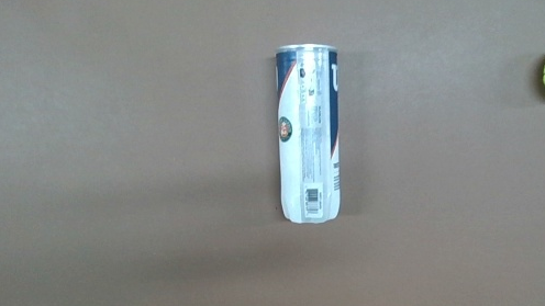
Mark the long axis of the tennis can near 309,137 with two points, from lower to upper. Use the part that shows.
313,224 and 305,44
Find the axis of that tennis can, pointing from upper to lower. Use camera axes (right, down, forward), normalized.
[0.06, 0.99, 0.11]
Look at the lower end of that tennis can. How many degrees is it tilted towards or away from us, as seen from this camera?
away by 4 degrees
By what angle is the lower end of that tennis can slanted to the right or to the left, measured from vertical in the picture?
right by 3 degrees
